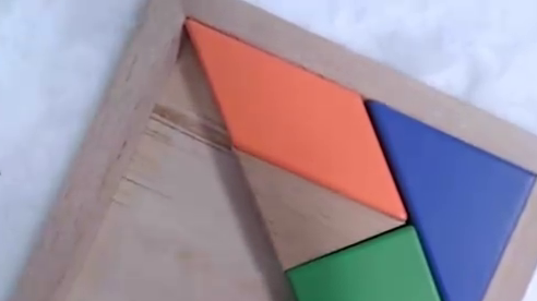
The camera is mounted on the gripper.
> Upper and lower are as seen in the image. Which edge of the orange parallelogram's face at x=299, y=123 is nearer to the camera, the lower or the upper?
The lower edge
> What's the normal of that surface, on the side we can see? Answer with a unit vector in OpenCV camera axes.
(-0.05, -0.18, -0.98)
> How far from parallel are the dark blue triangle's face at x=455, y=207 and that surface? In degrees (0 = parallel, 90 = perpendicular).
3 degrees
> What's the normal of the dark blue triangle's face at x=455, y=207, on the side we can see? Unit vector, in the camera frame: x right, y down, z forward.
(-0.01, -0.19, -0.98)
